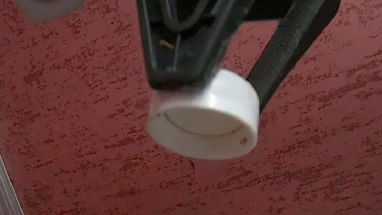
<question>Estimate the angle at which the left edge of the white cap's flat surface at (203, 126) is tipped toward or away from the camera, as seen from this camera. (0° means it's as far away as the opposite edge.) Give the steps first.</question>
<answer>Normal (right, down, forward): [-0.06, 0.83, -0.55]
Result: Away by 6 degrees</answer>
